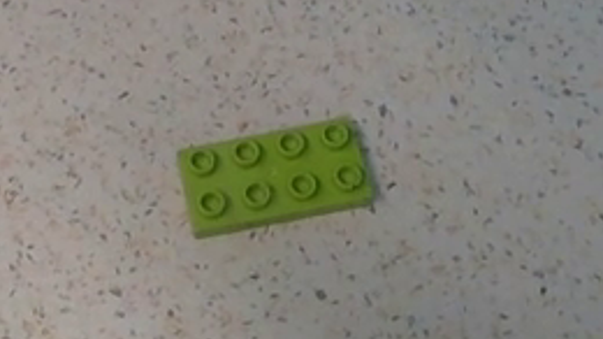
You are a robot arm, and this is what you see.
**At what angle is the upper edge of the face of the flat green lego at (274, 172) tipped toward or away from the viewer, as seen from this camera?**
away from the viewer by 20°

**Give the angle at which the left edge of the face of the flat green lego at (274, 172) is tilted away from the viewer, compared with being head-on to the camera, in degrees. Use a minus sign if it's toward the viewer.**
-4

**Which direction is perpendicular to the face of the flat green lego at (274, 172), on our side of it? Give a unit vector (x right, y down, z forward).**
x=0.09, y=-0.34, z=-0.93

